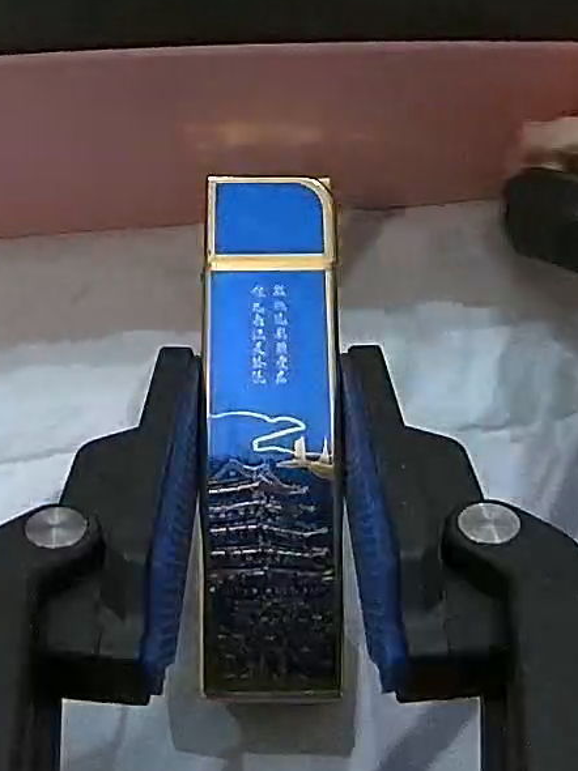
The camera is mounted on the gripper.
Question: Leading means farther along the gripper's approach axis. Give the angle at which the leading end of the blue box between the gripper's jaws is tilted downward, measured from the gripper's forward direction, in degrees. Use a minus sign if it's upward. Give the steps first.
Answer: Ends: upper 267,174; lower 272,703
Axis, lower to upper (right, down, forward): (-0.02, -0.98, 0.21)
Fingers: (-0.04, -0.52, 0.86)
Result: -47

